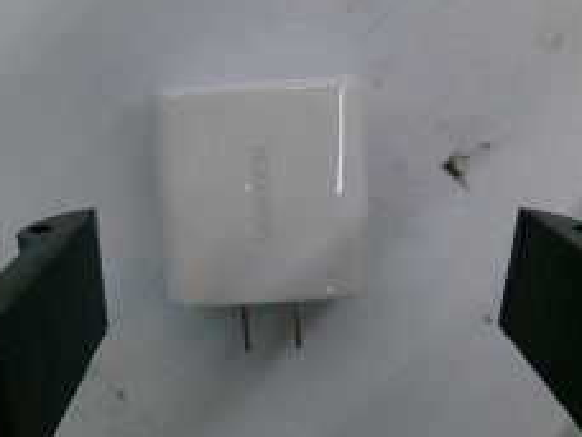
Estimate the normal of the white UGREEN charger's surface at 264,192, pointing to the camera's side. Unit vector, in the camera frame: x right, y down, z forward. [0.02, 0.09, -1.00]
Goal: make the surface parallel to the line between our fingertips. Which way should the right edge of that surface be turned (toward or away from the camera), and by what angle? Turn it away from the camera by 3°.
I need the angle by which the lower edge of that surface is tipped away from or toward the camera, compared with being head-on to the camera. Away from the camera by 3°.
